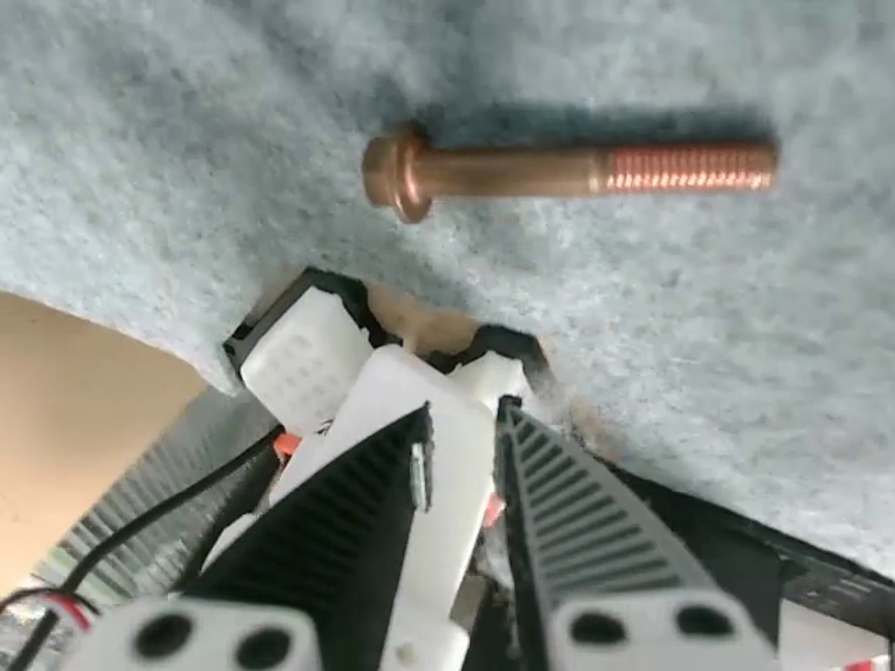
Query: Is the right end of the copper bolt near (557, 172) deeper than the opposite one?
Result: No
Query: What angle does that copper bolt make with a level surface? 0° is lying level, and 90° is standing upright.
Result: 1°
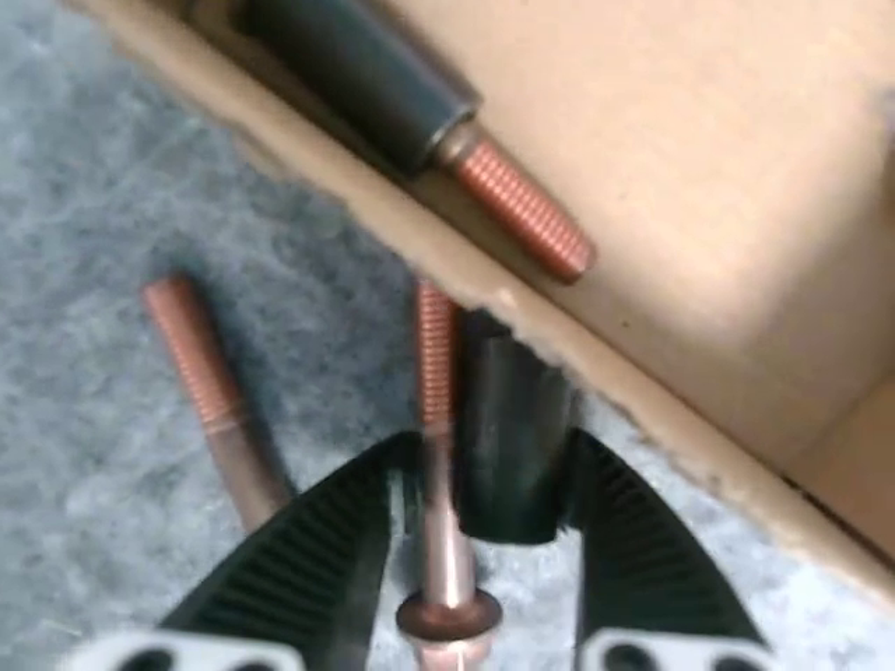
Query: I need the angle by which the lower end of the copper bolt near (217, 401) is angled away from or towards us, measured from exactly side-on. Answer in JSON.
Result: {"direction": "away", "degrees": 6}
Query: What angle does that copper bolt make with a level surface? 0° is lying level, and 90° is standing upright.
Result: 1°
